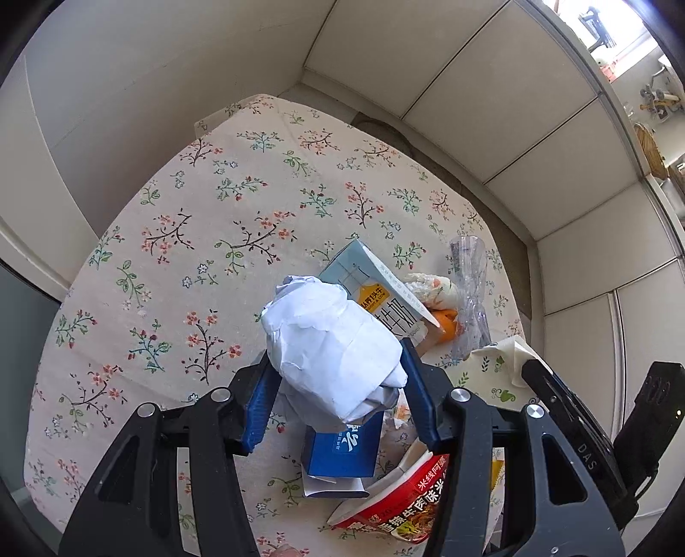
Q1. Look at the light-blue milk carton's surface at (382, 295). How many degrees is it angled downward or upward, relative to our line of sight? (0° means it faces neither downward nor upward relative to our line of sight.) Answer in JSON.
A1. {"direction": "down", "degrees": 10}

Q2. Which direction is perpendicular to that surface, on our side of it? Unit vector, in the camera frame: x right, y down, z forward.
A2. (-0.07, 0.11, -0.99)

